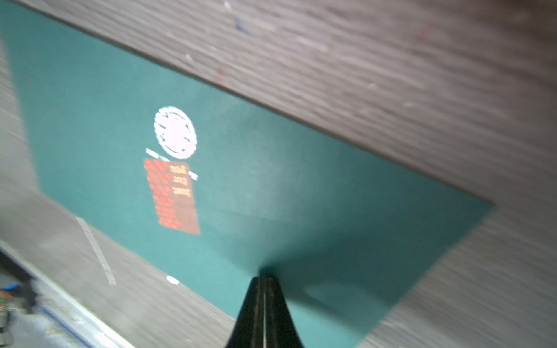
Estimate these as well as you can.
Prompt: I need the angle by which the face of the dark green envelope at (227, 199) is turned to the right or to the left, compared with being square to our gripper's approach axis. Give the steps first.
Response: Normal (right, down, forward): (-0.28, 0.35, -0.89)
Fingers: (-0.03, -0.44, 0.90)
Result: to the left by 18 deg

